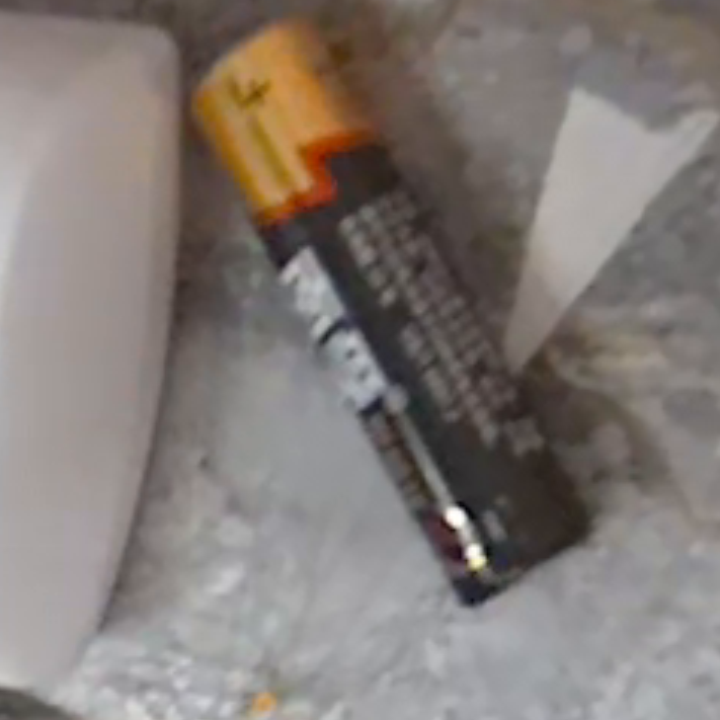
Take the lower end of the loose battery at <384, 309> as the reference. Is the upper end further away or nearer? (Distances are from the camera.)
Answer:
Further away
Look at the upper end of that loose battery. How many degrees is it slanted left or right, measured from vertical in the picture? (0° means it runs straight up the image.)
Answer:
Left by 29°
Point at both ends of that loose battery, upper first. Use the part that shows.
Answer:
<234, 40> and <531, 574>
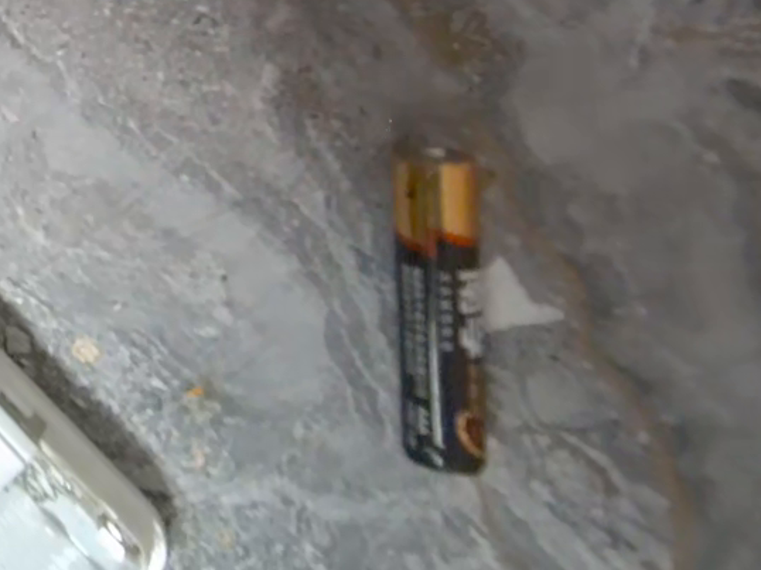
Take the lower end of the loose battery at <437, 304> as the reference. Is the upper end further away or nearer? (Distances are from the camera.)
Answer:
Nearer
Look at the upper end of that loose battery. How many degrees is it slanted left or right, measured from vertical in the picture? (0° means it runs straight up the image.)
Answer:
Left by 2°
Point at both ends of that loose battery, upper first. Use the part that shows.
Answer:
<432, 147> and <442, 471>
